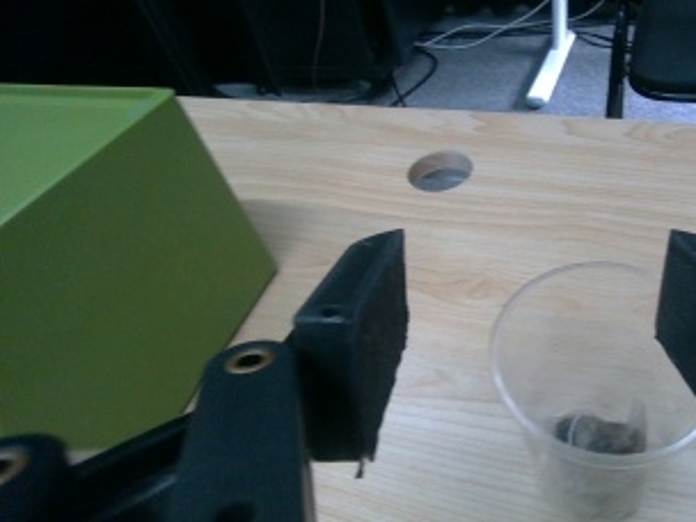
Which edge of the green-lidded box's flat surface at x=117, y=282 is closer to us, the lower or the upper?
The upper edge.
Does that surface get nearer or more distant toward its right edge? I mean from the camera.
More distant.
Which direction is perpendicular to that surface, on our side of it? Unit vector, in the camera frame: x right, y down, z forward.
(0.87, 0.11, -0.47)
